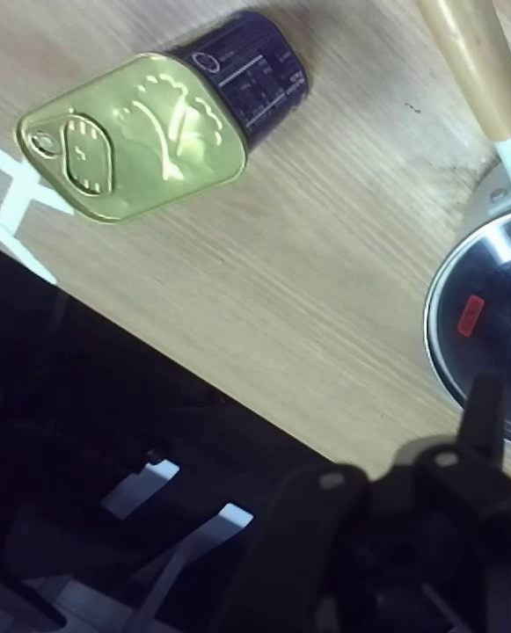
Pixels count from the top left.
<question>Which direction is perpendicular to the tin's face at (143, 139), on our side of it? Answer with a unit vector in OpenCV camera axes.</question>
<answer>(-0.47, 0.58, -0.66)</answer>
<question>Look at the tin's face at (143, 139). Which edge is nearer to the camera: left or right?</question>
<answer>the right edge</answer>
